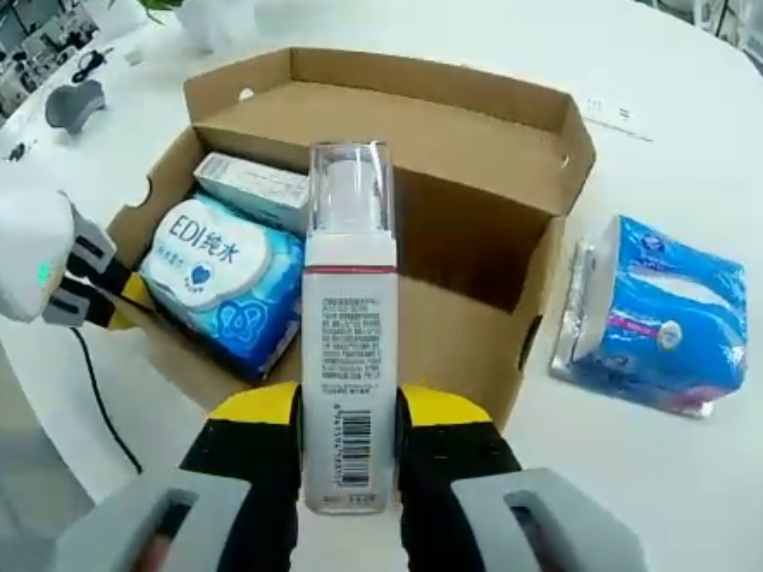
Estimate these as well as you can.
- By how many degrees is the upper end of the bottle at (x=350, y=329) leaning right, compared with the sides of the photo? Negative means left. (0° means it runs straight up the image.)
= 1
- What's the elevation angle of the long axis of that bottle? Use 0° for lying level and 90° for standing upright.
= 24 deg.
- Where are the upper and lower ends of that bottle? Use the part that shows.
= (x=352, y=141) and (x=345, y=513)
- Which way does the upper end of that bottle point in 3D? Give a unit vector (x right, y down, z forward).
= x=0.00, y=-1.00, z=0.05
